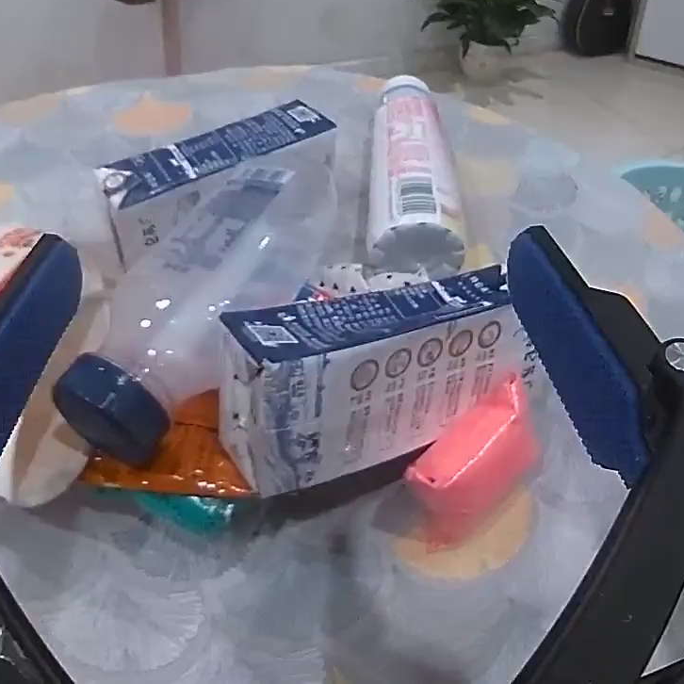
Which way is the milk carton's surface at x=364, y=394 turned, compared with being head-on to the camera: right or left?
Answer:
Right
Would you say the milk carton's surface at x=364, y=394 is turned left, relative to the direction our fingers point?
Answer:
No
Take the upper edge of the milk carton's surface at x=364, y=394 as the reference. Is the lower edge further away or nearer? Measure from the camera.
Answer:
Further away
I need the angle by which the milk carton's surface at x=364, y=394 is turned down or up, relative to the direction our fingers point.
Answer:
Up by 14 degrees
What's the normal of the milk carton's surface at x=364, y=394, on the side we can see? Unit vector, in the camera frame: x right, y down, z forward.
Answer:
x=0.56, y=0.38, z=-0.73
